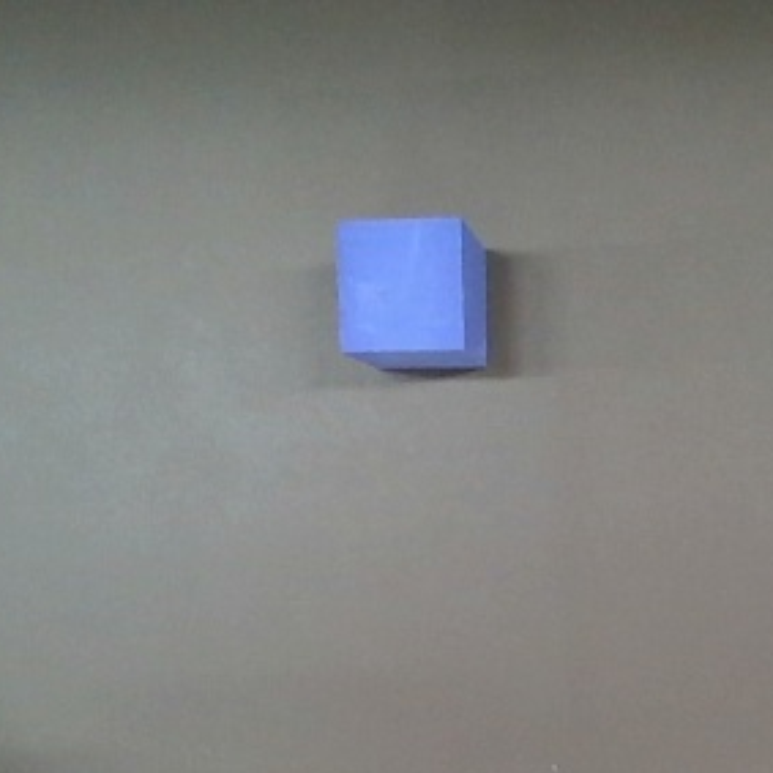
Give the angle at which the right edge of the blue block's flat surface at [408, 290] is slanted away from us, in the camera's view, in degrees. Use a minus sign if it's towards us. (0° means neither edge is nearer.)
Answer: -14
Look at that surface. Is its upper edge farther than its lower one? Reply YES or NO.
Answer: YES
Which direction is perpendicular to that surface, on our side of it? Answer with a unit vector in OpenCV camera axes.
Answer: (-0.26, -0.11, -0.96)
